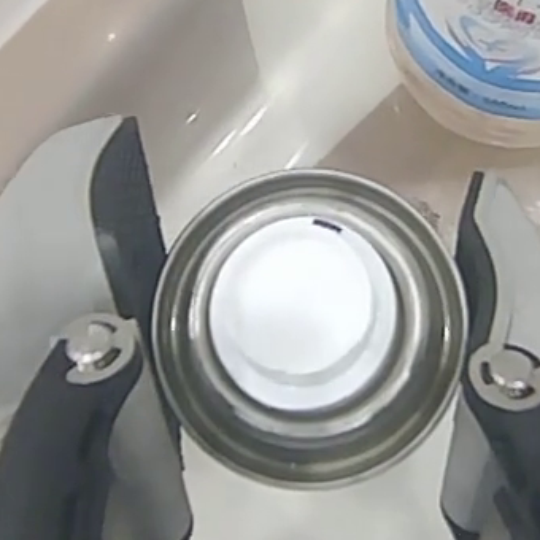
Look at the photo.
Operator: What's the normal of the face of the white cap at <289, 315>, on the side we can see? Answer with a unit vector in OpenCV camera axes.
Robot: [-0.16, 0.00, -0.99]
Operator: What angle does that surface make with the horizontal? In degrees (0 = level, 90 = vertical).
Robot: 10 degrees
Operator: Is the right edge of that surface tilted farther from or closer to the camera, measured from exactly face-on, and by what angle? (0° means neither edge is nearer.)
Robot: Closer by 8 degrees
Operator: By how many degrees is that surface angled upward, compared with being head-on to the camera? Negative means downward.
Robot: -3
